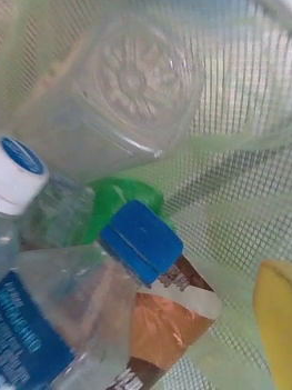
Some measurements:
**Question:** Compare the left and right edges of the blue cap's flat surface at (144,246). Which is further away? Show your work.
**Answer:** Normal (right, down, forward): [0.16, -0.02, -0.99]
Result: The right edge

